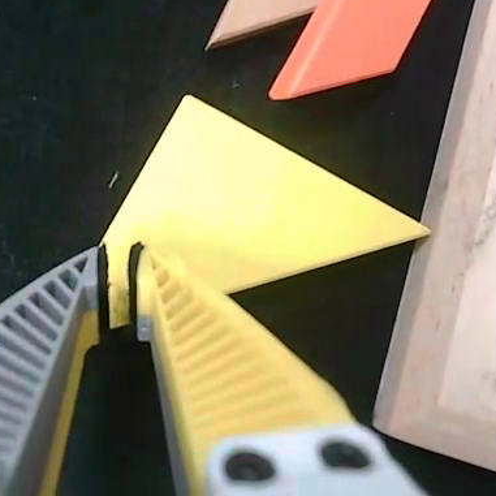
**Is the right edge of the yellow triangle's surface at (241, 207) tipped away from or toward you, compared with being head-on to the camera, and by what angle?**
8° away from me

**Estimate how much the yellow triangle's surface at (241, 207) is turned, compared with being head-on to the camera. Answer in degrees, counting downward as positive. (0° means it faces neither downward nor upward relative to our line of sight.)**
-4

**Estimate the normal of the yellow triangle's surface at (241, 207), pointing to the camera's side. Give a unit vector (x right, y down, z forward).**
[0.14, -0.01, -0.99]

